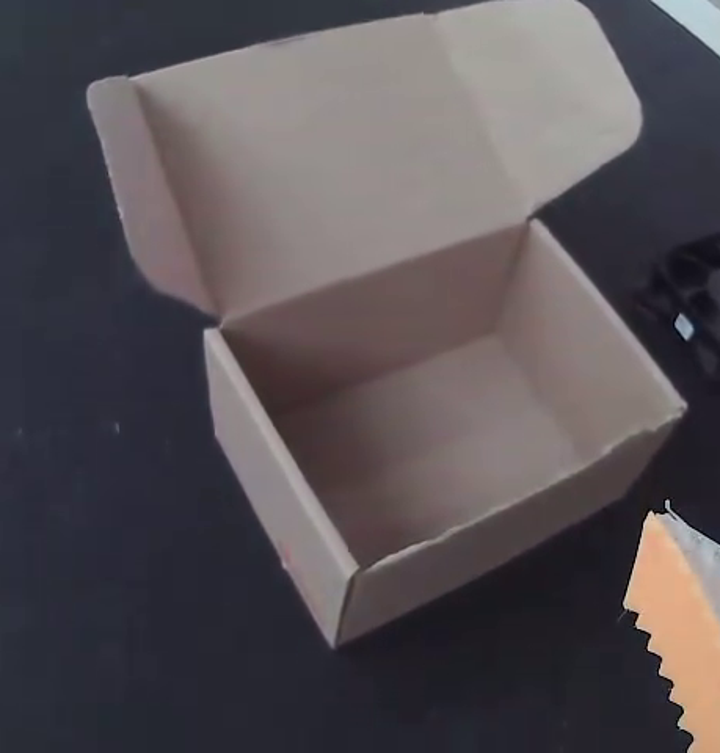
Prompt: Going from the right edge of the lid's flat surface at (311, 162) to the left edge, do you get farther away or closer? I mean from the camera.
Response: Closer.

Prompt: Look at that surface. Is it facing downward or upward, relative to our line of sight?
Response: Up.

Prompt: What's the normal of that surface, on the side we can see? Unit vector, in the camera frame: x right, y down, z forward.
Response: [0.26, -0.15, -0.95]

